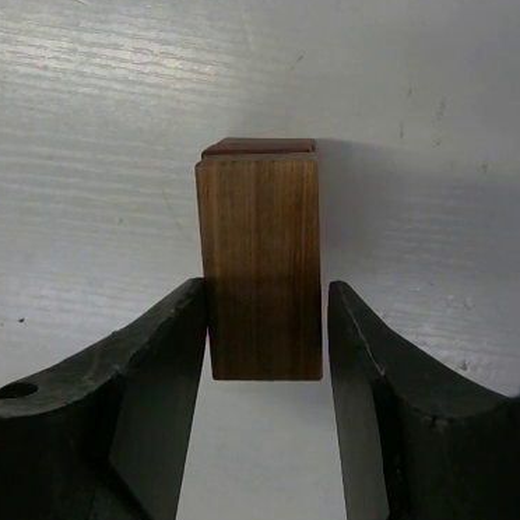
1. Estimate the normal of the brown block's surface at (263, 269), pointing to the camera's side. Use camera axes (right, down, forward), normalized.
[-0.14, 0.32, -0.94]
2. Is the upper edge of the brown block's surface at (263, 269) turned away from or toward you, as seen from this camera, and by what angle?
20 degrees toward
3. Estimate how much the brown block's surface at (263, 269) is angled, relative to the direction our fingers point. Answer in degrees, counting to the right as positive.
-6
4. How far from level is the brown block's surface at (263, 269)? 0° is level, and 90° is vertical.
2 degrees
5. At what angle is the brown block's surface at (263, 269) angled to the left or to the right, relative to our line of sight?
8 degrees left
